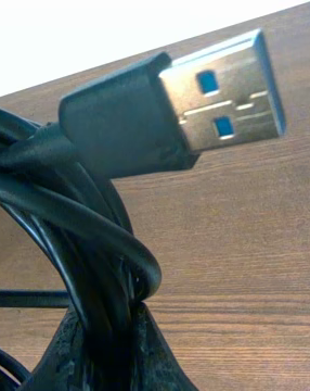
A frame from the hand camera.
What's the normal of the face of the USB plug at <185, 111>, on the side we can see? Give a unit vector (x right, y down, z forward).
x=-0.15, y=0.45, z=-0.88
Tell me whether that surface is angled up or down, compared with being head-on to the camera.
down
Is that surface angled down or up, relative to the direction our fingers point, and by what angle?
down by 3°
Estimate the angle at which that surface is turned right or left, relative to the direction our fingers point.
left by 14°
